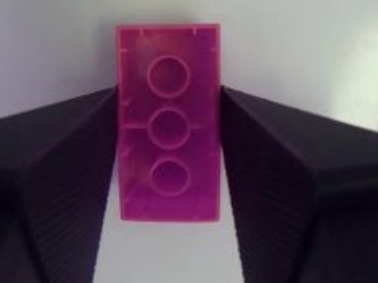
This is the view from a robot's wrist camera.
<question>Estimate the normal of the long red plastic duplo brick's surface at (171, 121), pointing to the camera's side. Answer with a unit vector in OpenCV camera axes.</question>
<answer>[-0.03, 0.27, -0.96]</answer>
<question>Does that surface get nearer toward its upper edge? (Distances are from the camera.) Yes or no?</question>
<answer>Yes.</answer>
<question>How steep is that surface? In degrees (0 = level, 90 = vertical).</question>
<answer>2°.</answer>
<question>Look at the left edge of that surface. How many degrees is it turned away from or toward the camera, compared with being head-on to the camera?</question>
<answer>5° away.</answer>
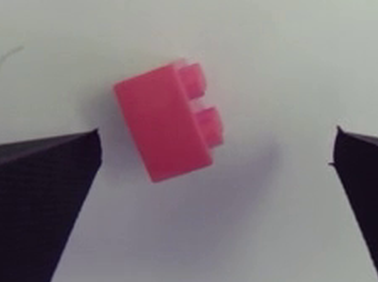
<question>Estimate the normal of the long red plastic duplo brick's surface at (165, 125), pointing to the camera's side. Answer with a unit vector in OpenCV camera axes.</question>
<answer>[-0.11, 0.28, -0.95]</answer>
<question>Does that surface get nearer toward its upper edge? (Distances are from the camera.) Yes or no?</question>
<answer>Yes.</answer>
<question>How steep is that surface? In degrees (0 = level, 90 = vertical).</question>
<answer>1°.</answer>
